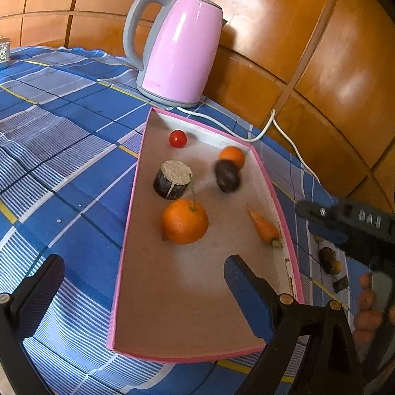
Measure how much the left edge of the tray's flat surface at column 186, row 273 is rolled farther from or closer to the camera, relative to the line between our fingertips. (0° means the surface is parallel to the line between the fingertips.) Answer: 14° closer
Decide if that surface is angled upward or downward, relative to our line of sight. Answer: Up
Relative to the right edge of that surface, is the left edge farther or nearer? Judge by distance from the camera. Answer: Nearer
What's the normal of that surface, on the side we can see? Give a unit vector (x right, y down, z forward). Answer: x=0.44, y=-0.61, z=-0.66
